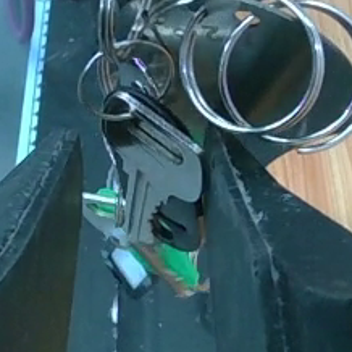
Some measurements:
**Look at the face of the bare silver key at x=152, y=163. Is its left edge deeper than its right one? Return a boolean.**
True

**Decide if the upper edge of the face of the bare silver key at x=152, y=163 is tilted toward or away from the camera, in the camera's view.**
Toward the camera.

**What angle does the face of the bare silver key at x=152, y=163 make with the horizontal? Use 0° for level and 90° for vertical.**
74 degrees.

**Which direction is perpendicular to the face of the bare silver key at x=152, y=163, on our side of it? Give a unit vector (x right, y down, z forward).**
x=-0.29, y=0.73, z=-0.62

